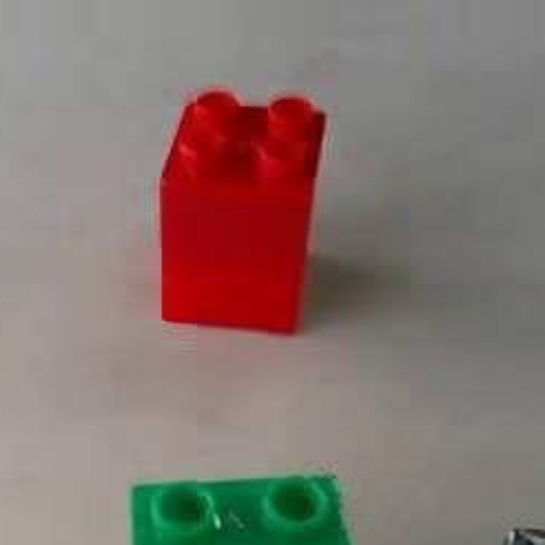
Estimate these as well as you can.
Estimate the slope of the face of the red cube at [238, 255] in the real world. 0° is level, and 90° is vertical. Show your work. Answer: Normal (right, down, forward): x=-0.01, y=0.54, z=-0.84
Up: x=0.05, y=-0.77, z=-0.63
Result: 83°
